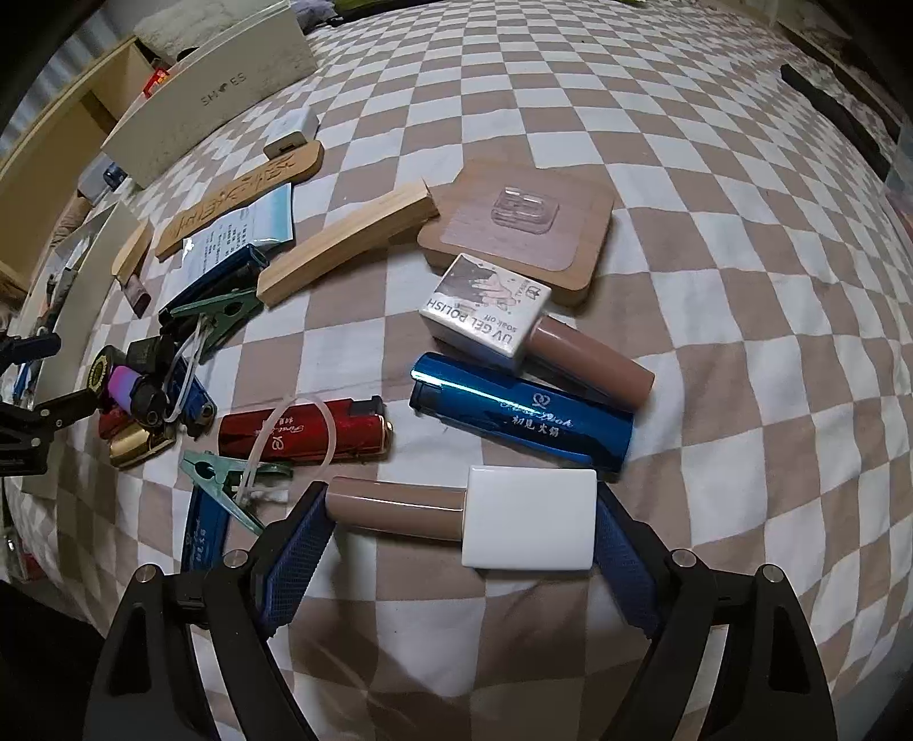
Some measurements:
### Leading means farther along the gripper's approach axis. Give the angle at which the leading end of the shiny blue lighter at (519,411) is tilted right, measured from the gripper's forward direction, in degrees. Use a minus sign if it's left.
-70

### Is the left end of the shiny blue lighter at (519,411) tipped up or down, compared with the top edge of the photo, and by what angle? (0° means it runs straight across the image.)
18° up

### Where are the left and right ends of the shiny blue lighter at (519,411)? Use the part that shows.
(410,376) and (628,446)

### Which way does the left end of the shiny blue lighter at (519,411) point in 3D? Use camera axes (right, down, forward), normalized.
x=-0.92, y=-0.28, z=0.29

